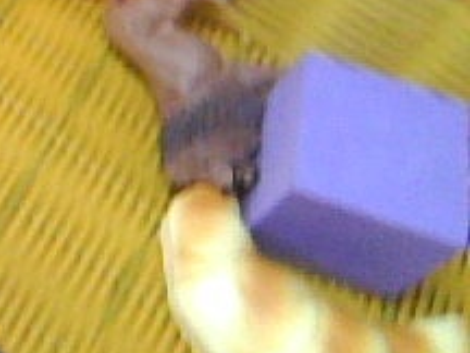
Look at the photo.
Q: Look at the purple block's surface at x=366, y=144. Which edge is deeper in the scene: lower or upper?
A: The upper edge.
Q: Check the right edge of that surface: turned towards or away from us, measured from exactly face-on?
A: Away from us.
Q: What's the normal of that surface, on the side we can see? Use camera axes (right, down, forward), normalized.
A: (0.35, -0.44, -0.83)
